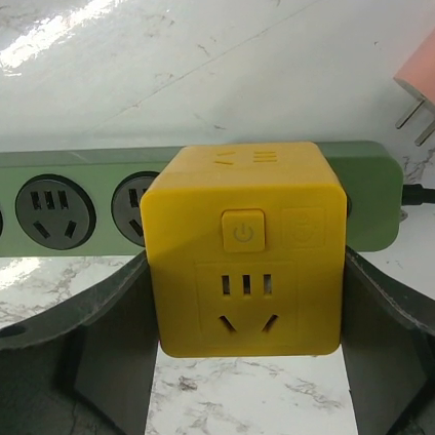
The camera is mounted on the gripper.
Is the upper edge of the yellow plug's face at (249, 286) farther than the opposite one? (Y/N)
N
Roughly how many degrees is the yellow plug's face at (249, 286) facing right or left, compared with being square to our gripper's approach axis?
left by 1°
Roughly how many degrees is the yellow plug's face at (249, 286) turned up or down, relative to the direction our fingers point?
up by 32°
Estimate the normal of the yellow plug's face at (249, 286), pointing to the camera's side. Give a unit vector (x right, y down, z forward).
x=-0.10, y=0.35, z=-0.93
